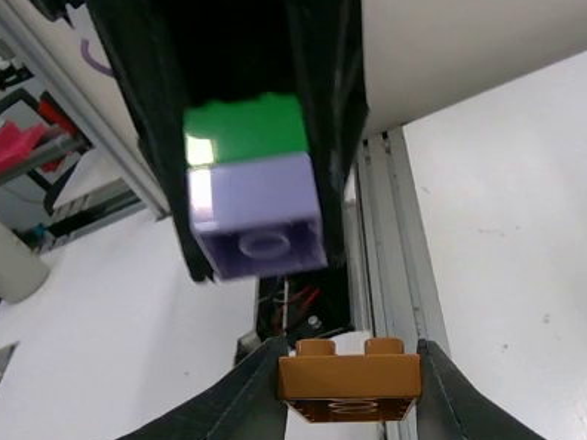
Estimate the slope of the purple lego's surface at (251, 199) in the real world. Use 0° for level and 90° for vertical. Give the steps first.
Normal (right, down, forward): [-0.09, -0.48, -0.88]
Up: [-0.46, -0.72, -0.51]
Result: 34 deg
